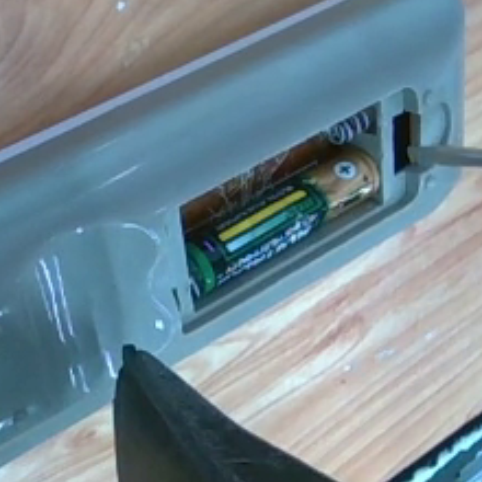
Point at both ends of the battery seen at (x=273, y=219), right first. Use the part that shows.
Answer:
(x=373, y=161) and (x=179, y=274)
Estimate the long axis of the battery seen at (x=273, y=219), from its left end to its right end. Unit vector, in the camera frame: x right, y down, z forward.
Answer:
(0.71, -0.43, 0.56)
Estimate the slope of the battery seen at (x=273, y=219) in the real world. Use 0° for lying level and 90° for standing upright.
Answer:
2°
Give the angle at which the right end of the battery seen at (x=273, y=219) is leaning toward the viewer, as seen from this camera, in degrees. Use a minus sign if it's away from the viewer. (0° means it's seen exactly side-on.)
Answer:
-37
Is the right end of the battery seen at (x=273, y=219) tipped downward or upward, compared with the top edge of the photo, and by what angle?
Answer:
30° up
